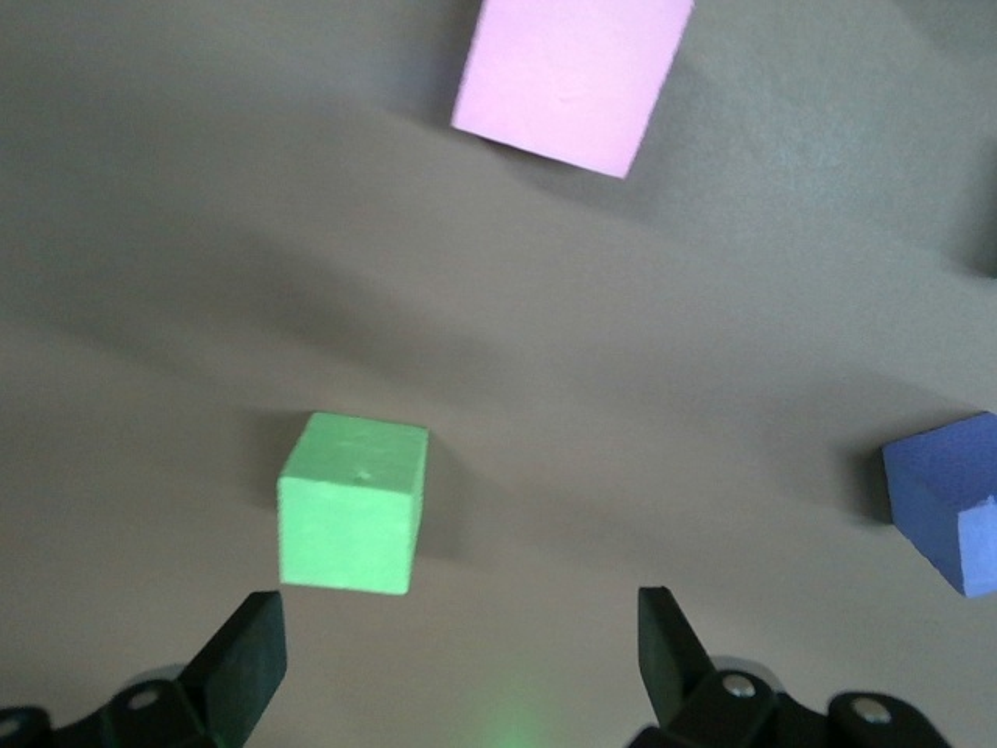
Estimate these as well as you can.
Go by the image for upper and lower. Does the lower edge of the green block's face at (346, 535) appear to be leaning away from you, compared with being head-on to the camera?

yes

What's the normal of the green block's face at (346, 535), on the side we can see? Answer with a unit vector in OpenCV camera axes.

(0.03, 0.39, -0.92)

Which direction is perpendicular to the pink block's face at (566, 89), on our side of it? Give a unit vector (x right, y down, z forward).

(-0.01, 0.44, -0.90)

